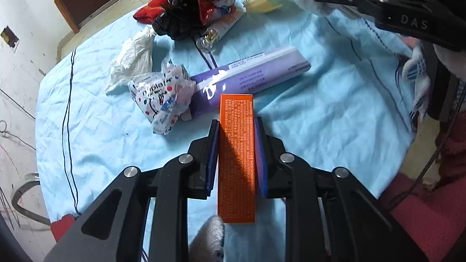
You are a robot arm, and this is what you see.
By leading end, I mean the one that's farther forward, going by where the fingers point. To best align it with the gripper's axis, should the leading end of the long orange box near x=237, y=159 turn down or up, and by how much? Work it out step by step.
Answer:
Ends: upper x=235, y=94; lower x=238, y=223
Axis, lower to upper (right, down, forward): [-0.01, -0.95, 0.30]
Fingers: [0.00, -0.52, 0.85]
Result: Turn it 41° down
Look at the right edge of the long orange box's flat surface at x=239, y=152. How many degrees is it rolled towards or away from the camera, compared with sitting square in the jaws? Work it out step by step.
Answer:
Normal (right, down, forward): [-0.01, -0.30, -0.95]
Line between the fingertips: [1.00, 0.00, 0.00]
Result: 1° towards the camera
